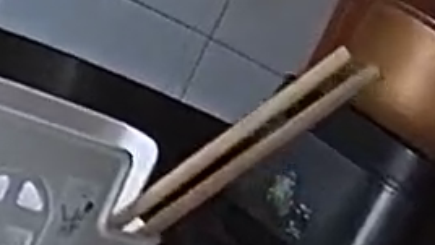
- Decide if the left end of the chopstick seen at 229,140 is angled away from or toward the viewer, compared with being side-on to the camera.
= Away from the viewer
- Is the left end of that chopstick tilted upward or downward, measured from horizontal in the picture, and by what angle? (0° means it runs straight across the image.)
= Downward by 36 degrees
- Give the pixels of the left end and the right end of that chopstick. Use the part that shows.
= 108,230 and 350,53
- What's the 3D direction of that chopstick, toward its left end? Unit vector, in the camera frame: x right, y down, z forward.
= (-0.75, 0.58, 0.31)
